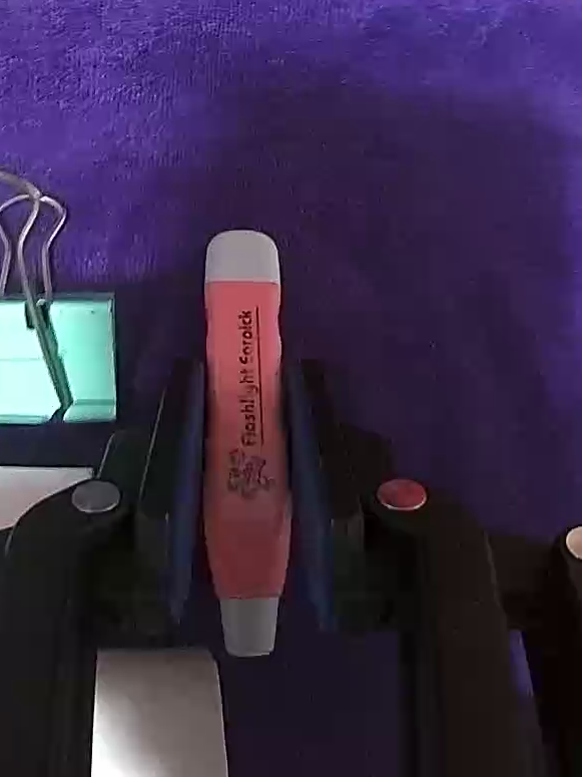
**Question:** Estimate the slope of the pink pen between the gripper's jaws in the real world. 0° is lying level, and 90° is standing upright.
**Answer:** 1 deg.

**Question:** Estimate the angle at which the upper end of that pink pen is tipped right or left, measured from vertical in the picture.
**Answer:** 1 deg left.

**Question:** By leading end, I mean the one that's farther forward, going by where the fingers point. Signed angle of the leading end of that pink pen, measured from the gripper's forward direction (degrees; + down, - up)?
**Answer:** -48

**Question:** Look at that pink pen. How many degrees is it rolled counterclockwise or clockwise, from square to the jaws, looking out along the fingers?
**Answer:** 1 deg counterclockwise.

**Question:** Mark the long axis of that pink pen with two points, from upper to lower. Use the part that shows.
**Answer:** (242, 230) and (248, 656)

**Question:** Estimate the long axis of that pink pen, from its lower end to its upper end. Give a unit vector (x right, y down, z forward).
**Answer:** (-0.04, -0.98, 0.19)

